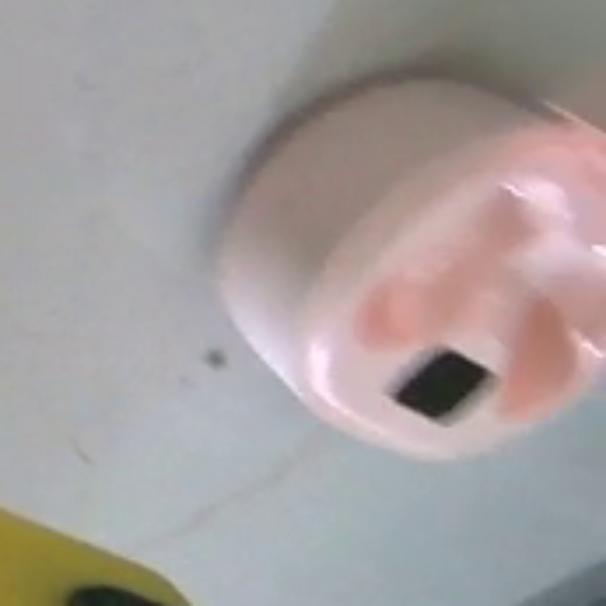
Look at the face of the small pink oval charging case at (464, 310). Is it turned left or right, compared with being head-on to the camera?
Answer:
Right
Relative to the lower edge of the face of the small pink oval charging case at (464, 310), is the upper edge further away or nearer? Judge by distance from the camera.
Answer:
Nearer
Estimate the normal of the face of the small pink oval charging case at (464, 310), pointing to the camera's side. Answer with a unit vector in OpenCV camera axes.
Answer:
(0.63, 0.60, -0.49)
